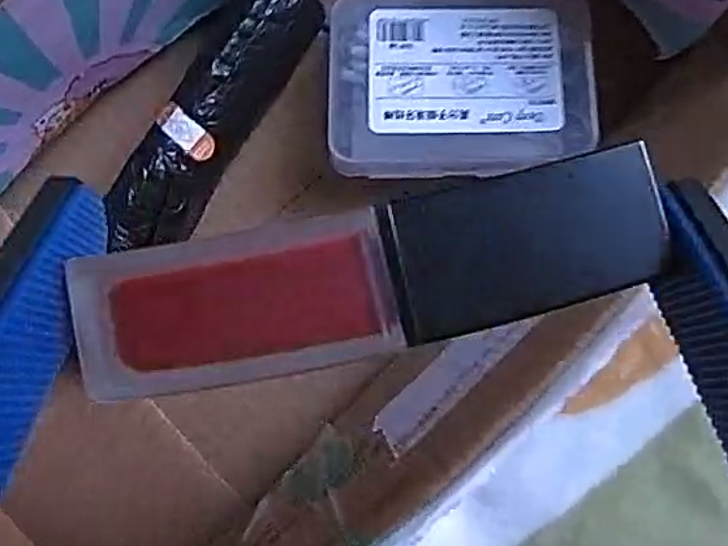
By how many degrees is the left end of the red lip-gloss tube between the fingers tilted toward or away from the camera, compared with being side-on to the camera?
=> Toward by 1 degree.
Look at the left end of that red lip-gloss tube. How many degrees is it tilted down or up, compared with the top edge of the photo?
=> Down by 13 degrees.
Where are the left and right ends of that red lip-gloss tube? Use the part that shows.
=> (74, 335) and (663, 203)
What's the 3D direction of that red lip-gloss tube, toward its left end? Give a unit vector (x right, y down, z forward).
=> (-0.97, 0.22, -0.01)
